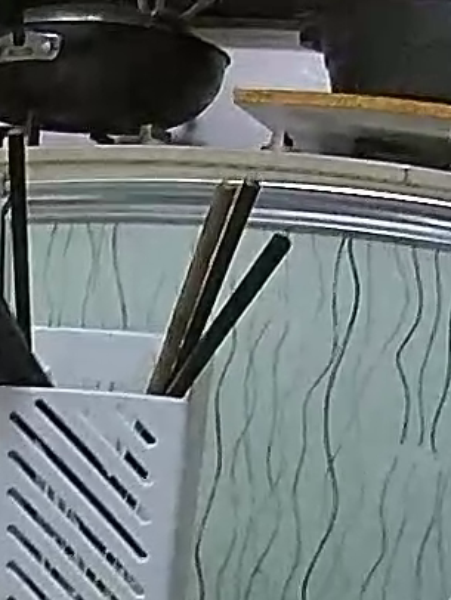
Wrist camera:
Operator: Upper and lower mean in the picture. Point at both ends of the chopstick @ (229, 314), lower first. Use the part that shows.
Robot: (171, 396) and (287, 234)
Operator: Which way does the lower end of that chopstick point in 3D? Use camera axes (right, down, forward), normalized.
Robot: x=-0.51, y=0.76, z=0.41
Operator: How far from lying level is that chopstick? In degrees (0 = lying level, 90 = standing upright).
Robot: 55°.
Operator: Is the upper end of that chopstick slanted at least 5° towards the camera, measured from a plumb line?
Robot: Yes.
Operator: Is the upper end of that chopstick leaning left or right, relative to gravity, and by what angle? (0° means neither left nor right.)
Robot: Right by 28°.
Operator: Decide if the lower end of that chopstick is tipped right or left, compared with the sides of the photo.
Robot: Left.
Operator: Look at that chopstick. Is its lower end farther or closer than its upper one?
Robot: Farther.
